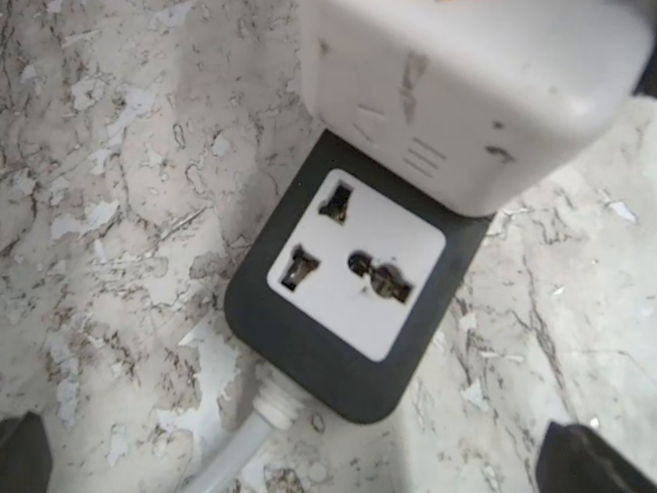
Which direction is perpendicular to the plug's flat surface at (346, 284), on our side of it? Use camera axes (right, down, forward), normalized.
(0.00, -0.15, -0.99)
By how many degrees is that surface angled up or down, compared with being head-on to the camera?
5 degrees up
